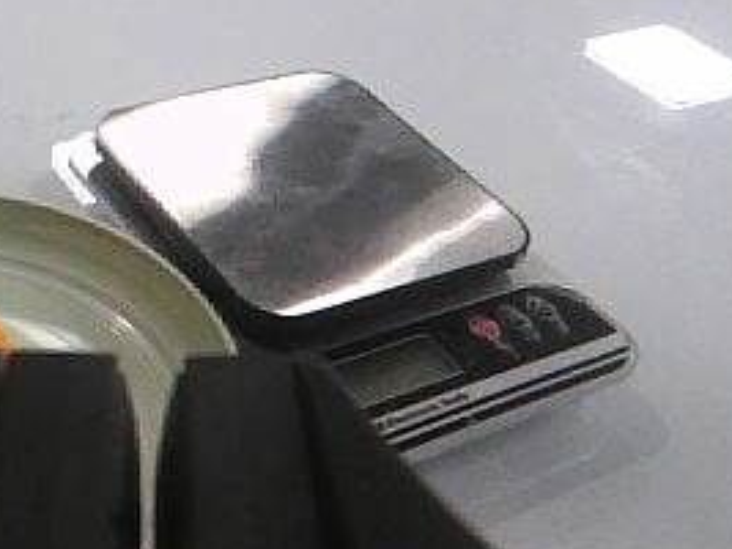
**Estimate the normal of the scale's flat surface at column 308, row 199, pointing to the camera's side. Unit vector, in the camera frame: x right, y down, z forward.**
[0.22, -0.77, -0.60]

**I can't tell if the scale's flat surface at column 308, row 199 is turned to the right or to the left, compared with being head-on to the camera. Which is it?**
Right.

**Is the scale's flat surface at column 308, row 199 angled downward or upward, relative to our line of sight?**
Up.

